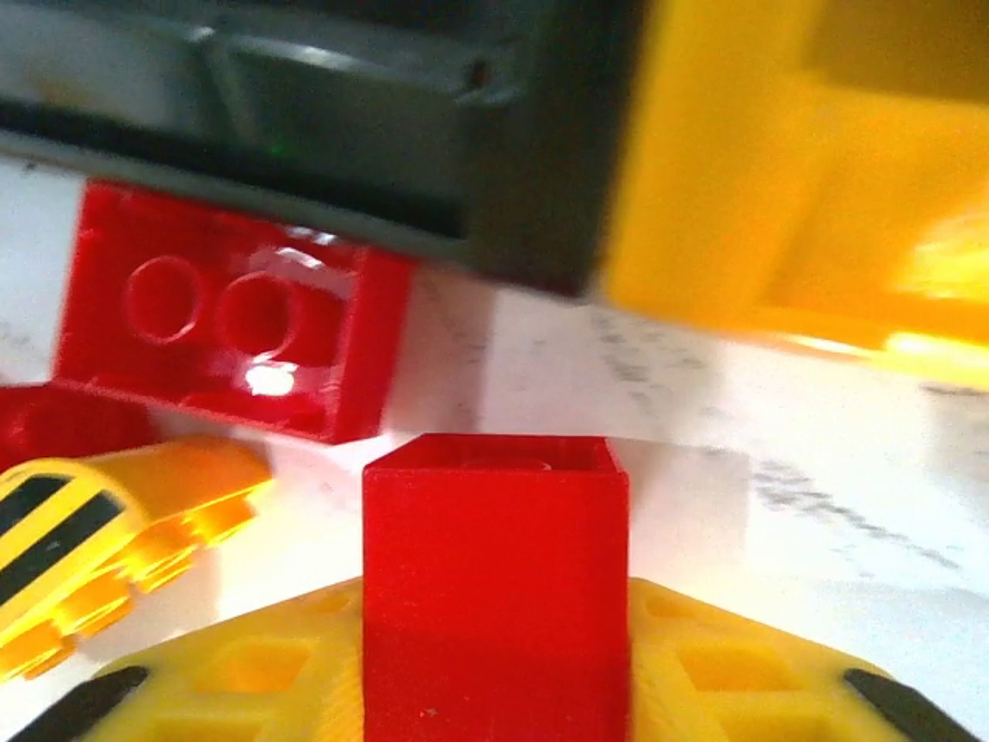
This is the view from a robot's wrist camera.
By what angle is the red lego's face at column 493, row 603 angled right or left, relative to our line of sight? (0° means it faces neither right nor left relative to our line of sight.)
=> 4 degrees left.
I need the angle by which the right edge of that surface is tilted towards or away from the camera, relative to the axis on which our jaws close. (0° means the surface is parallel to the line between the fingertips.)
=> 3 degrees towards.
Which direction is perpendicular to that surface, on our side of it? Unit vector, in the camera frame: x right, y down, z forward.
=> [-0.06, 0.04, -1.00]
